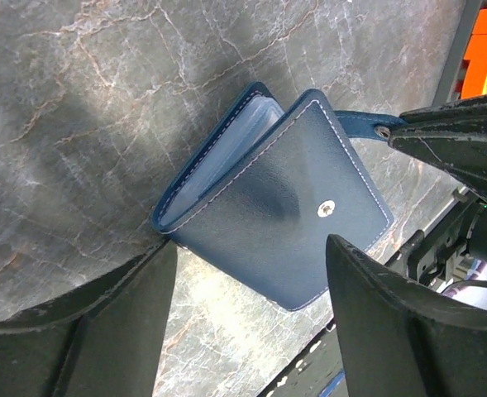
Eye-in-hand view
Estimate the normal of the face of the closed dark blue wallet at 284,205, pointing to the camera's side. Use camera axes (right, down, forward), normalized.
[0.39, 0.53, -0.75]
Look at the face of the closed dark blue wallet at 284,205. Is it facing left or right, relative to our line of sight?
Right.
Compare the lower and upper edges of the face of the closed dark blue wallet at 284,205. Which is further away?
The lower edge.
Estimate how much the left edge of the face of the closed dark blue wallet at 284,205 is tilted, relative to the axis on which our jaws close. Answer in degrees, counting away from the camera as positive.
-24
